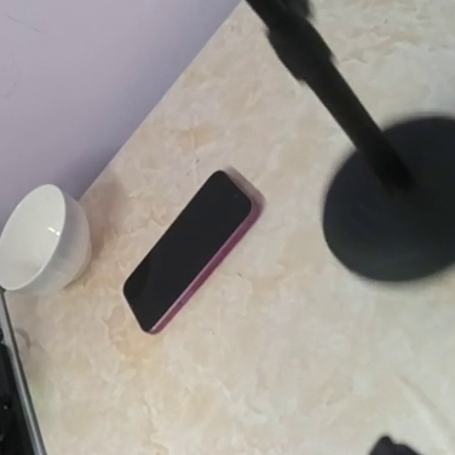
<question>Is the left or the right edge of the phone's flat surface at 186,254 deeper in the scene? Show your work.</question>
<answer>Normal (right, down, forward): x=-0.62, y=-0.38, z=-0.69
Result: left</answer>
